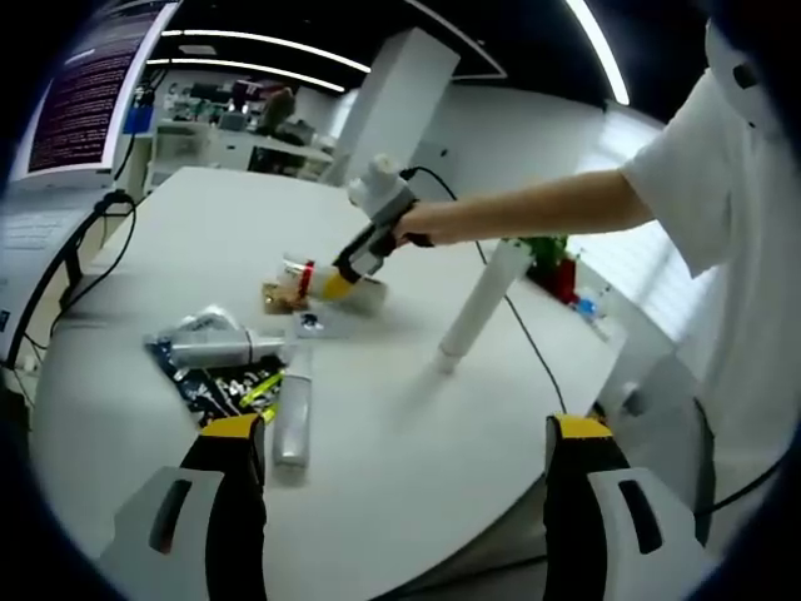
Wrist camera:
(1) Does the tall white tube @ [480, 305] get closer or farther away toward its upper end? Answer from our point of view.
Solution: closer
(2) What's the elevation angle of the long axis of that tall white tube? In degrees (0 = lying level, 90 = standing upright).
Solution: 87 degrees
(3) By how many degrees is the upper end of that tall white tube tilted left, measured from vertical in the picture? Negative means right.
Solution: -31
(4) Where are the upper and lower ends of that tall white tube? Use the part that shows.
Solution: [518, 240] and [440, 369]
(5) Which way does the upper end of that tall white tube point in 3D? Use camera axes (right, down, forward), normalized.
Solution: (0.39, -0.82, -0.43)
